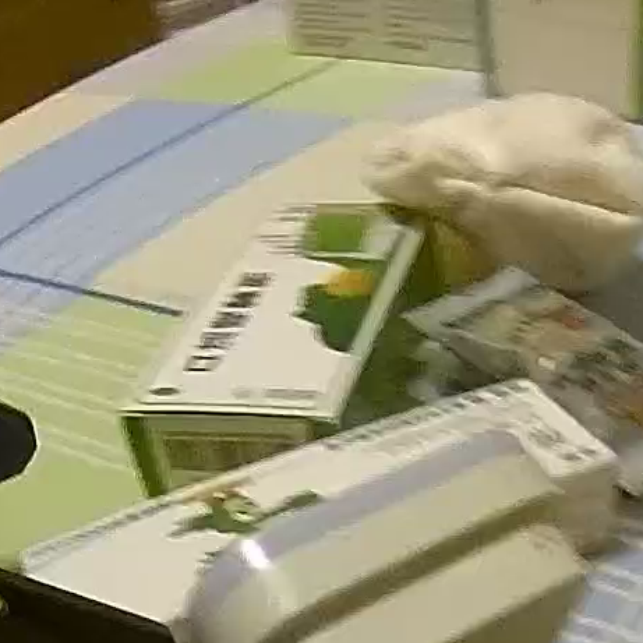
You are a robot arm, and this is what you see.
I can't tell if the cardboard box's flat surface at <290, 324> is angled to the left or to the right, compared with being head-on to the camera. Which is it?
Left.
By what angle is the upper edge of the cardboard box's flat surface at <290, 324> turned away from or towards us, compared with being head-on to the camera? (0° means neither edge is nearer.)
Away by 58°.
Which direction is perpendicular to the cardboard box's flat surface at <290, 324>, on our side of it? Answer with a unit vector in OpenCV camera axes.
x=-0.13, y=-0.84, z=-0.52
